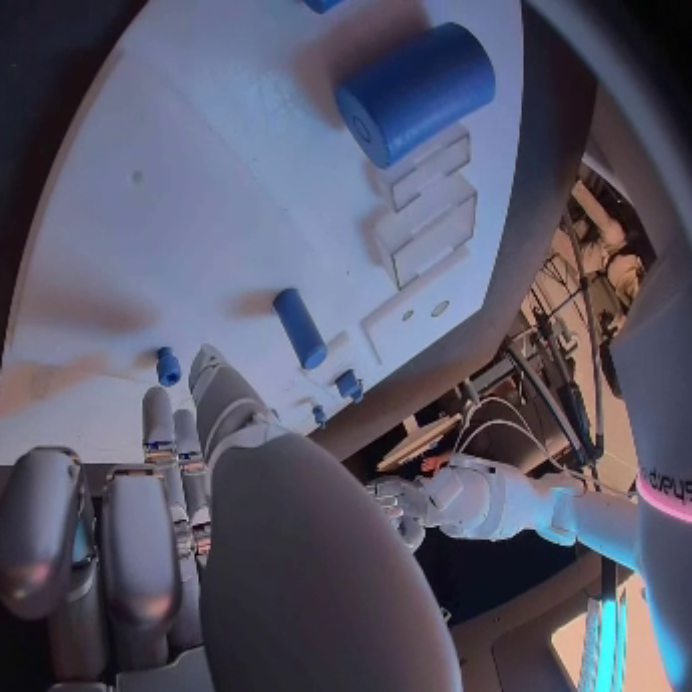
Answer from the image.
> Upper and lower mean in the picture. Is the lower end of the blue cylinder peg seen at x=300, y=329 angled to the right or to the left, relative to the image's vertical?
Right.
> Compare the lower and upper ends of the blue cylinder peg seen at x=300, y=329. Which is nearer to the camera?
Lower.
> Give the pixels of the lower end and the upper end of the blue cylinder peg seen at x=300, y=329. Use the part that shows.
x=318, y=366 and x=282, y=292
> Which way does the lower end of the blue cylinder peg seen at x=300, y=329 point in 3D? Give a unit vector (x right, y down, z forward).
[0.47, 0.75, -0.46]
